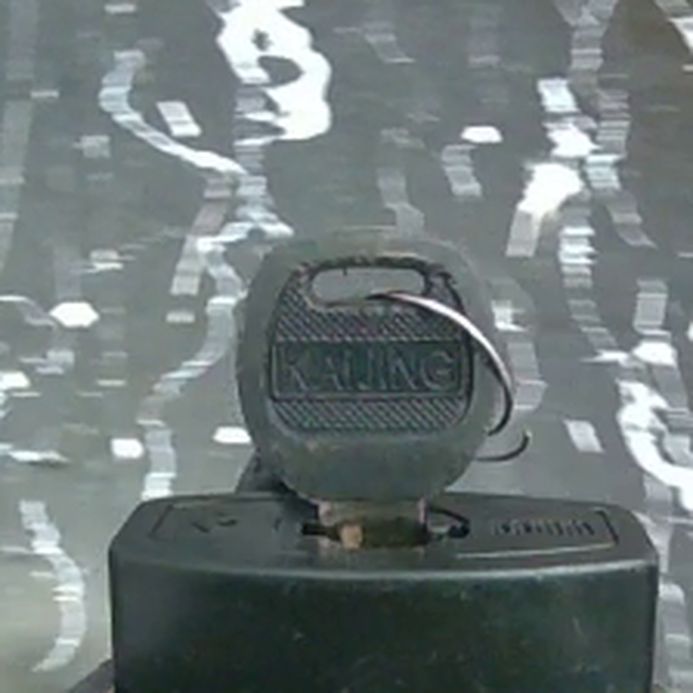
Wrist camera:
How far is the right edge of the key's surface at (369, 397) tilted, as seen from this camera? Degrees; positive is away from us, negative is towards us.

1

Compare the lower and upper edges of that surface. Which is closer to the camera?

the upper edge

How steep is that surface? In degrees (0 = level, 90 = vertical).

37°

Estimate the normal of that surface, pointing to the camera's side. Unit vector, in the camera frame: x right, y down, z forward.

(0.00, 0.15, -0.99)

